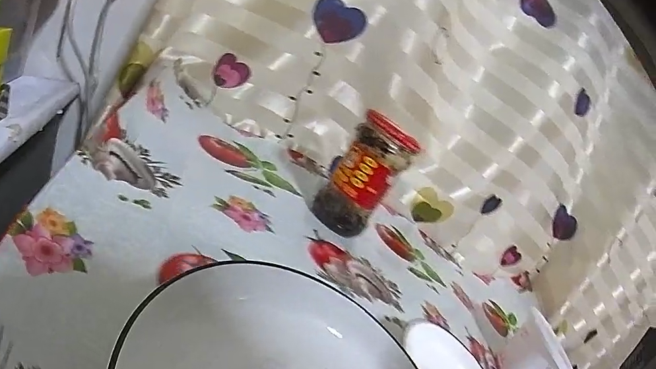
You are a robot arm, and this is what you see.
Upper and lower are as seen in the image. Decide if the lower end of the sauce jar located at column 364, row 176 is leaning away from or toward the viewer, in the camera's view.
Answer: Away
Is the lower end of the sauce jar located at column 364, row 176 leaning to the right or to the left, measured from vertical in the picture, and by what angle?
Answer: 30° left
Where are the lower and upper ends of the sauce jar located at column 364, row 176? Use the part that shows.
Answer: column 332, row 230 and column 394, row 122
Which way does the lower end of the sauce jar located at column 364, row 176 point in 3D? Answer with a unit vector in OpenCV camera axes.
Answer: (-0.48, 0.83, 0.29)
